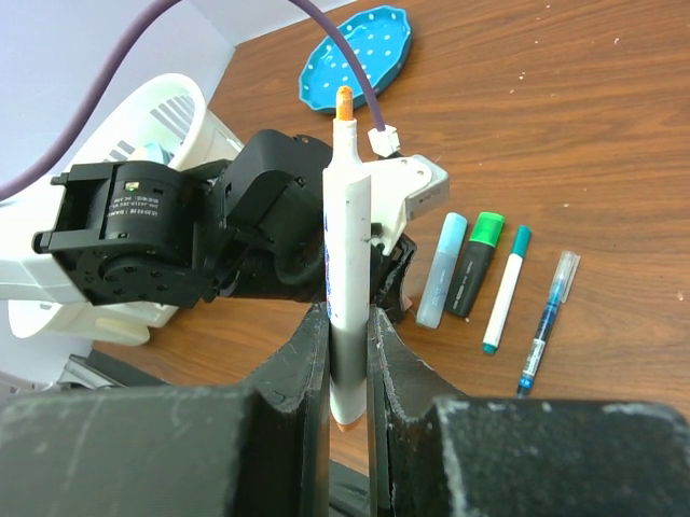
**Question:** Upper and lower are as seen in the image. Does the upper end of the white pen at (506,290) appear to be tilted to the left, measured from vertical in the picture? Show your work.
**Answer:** Ends: upper (526,226); lower (487,353)
Result: No

